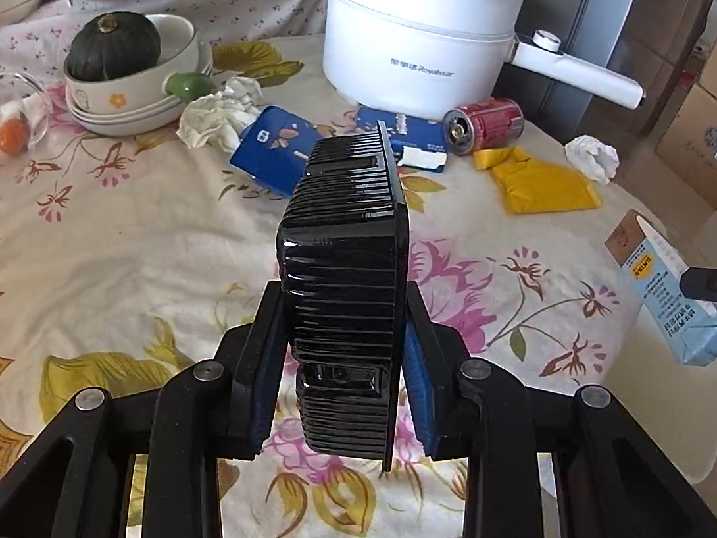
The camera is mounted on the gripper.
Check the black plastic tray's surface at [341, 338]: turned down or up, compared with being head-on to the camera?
Down
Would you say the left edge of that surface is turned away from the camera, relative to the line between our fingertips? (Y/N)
Y
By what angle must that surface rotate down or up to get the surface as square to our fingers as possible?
Turn it 4 degrees up
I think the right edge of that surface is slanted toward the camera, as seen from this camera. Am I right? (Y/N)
Y
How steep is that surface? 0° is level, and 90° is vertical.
67 degrees
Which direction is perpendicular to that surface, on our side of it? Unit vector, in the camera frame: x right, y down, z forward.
[-0.17, 0.49, -0.85]
